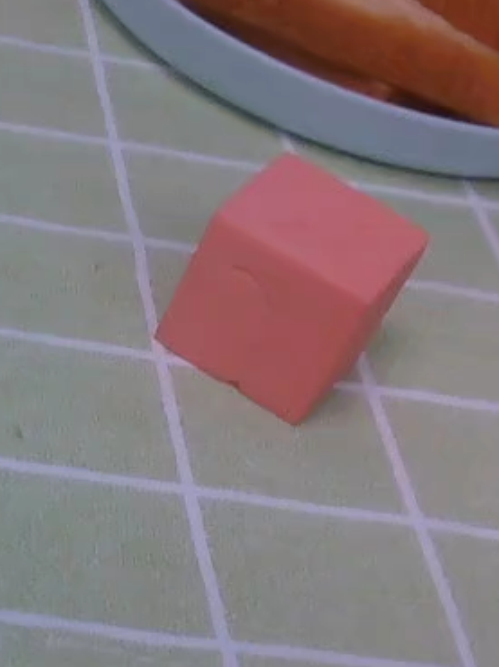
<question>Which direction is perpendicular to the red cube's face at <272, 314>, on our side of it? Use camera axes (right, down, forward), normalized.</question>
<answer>x=-0.39, y=0.39, z=-0.84</answer>
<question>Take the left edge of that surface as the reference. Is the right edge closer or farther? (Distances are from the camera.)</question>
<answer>Closer</answer>
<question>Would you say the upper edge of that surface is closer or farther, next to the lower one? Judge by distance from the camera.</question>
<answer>Closer</answer>
